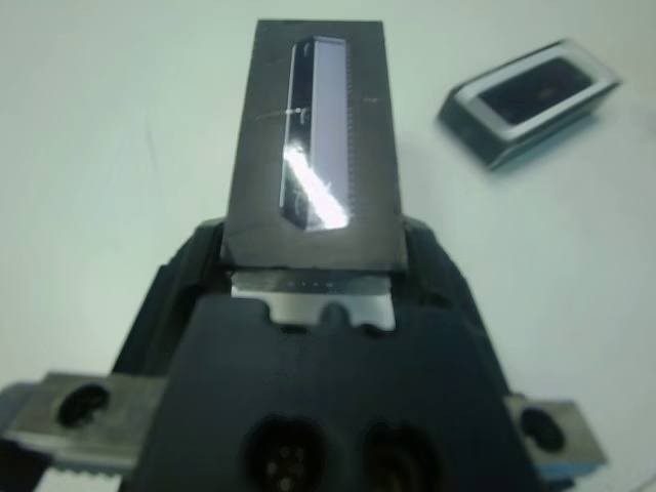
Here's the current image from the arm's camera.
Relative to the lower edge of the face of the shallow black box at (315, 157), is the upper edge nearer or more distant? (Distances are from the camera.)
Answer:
More distant.
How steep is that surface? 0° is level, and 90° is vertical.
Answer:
4°.
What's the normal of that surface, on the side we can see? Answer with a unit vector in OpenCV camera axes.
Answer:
x=0.02, y=-0.36, z=-0.93
